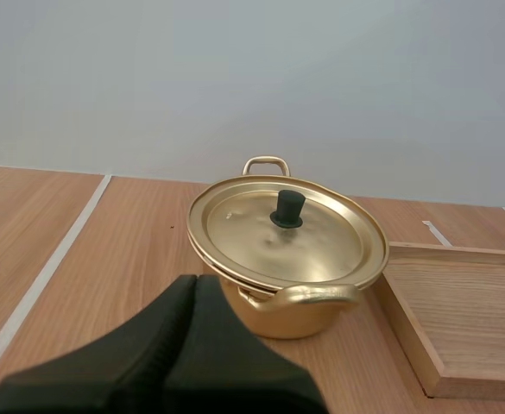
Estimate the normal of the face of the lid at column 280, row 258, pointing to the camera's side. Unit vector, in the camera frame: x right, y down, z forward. [0.13, -0.85, -0.51]
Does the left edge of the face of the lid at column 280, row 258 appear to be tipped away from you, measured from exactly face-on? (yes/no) no
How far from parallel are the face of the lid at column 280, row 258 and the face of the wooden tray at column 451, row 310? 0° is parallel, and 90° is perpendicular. 0°
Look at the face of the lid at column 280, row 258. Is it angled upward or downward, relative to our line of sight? up
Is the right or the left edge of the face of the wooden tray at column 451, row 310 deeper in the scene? right
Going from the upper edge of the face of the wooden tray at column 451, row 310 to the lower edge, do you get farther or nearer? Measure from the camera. nearer
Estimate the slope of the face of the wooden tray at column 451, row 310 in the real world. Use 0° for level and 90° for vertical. 0°
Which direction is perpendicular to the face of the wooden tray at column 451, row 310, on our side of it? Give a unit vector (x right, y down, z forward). [0.12, -0.85, -0.51]
